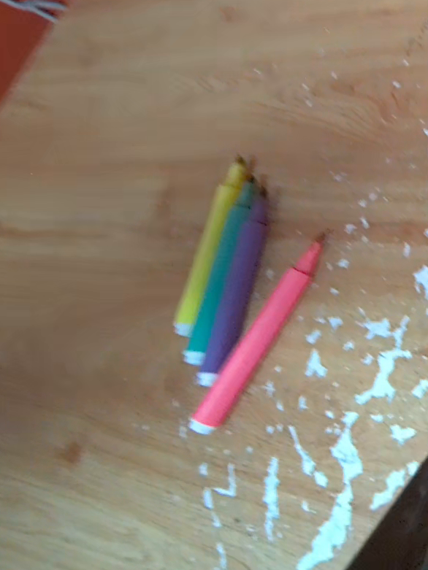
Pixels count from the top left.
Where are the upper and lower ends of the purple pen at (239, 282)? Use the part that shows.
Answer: (267, 189) and (209, 386)
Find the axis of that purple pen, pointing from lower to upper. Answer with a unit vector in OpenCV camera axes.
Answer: x=0.22, y=-0.95, z=0.23
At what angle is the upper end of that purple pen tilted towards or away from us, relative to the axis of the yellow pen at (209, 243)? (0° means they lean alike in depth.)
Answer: 0 degrees.
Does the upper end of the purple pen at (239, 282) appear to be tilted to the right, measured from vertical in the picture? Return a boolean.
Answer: True
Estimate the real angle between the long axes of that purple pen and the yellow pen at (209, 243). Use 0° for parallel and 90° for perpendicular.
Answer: 0 degrees.
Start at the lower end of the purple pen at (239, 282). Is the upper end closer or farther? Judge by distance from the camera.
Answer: Farther.
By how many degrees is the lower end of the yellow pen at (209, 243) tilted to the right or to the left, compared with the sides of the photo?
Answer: Left by 19 degrees.
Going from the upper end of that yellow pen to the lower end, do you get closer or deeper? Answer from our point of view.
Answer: Closer.
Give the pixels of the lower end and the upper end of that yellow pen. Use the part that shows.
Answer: (178, 336) and (238, 157)
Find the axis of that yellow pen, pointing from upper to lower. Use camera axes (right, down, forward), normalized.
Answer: x=-0.23, y=0.95, z=-0.23
